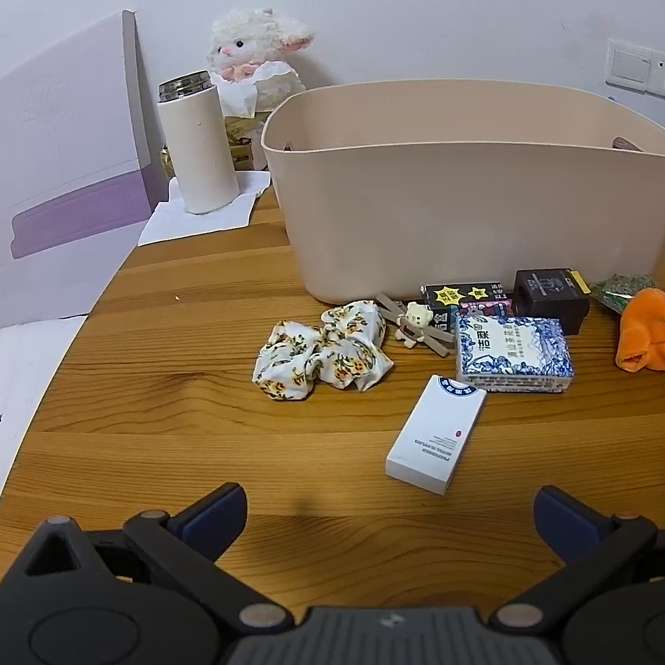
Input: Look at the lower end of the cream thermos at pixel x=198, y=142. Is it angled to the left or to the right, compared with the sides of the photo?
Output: to the right
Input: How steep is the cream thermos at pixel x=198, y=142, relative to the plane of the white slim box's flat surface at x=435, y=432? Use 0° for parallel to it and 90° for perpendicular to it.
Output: 88 degrees
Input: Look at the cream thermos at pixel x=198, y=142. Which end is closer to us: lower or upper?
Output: the upper end
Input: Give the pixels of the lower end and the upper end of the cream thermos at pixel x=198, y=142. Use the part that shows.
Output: x=216, y=209 and x=184, y=75
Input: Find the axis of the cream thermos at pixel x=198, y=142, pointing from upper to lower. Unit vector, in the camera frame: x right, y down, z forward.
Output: [0.14, 0.74, 0.66]
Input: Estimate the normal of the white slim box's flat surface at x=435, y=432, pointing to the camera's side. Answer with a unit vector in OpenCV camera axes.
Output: [-0.11, -0.74, -0.66]
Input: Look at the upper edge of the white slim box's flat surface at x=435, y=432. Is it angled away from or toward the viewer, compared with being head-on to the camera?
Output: away from the viewer
